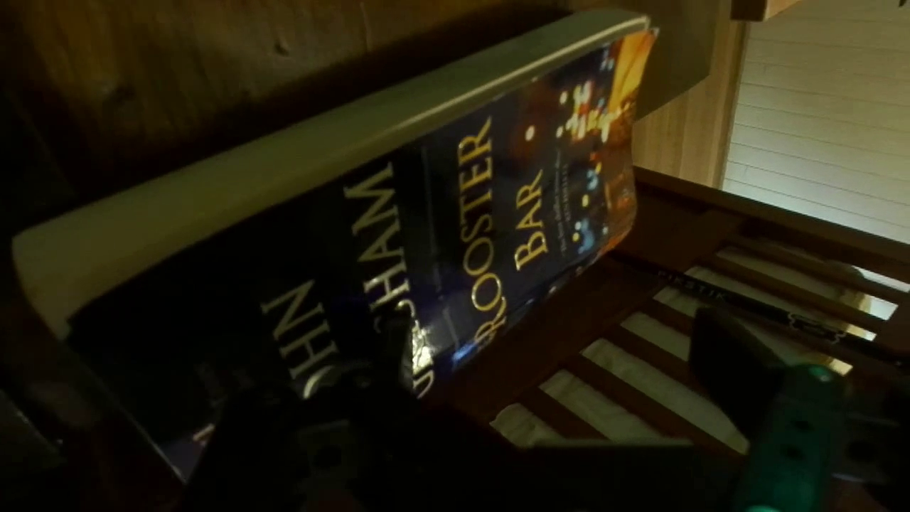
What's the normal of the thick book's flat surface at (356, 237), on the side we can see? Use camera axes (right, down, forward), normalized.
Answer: [0.66, 0.34, -0.67]
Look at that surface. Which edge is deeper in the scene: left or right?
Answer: The right edge.
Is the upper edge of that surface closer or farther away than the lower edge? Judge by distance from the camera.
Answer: Closer.
